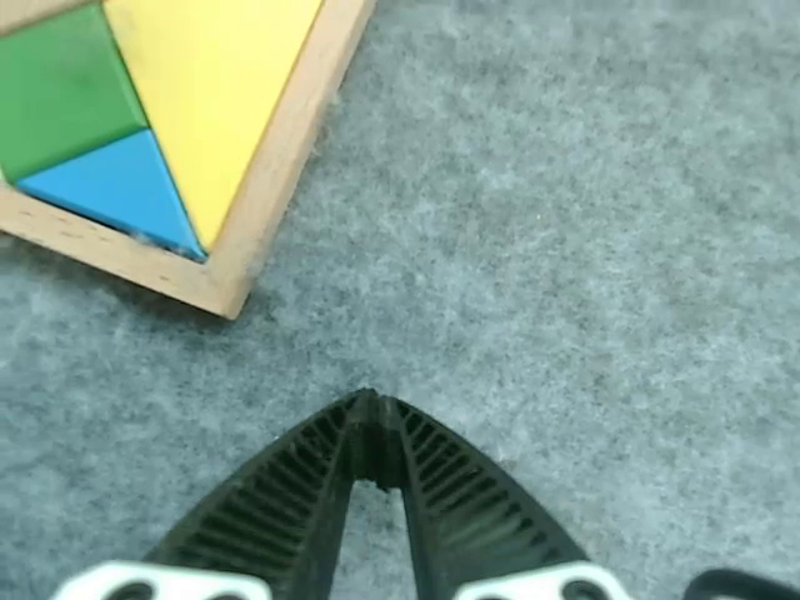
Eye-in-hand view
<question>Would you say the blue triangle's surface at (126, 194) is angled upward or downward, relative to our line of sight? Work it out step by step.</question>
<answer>Normal (right, down, forward): (0.03, -0.14, -0.99)
Result: Upward</answer>
